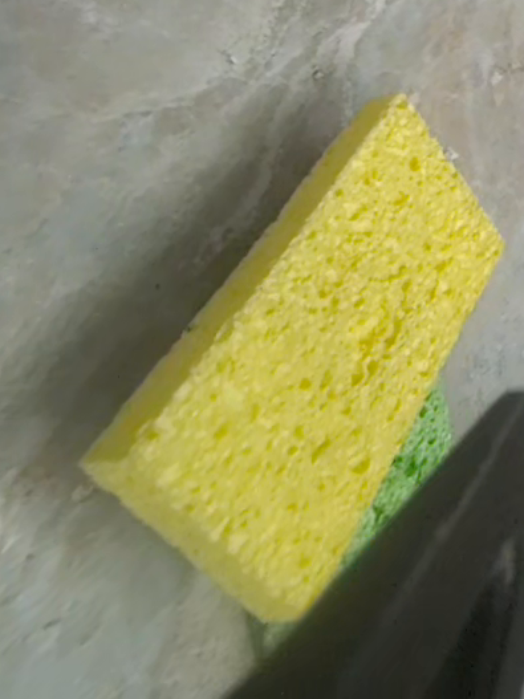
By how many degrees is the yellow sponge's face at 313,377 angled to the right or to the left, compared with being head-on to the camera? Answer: to the right by 43°
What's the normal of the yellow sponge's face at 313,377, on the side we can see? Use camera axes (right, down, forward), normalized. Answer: (0.65, 0.04, -0.76)
